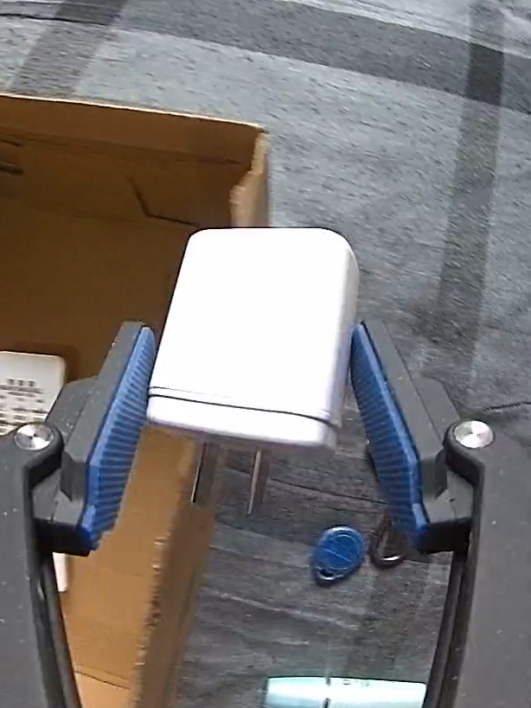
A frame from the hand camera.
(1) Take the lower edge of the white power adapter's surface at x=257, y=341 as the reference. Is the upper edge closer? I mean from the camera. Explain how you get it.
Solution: Normal (right, down, forward): x=-0.18, y=-0.26, z=-0.95
Result: No
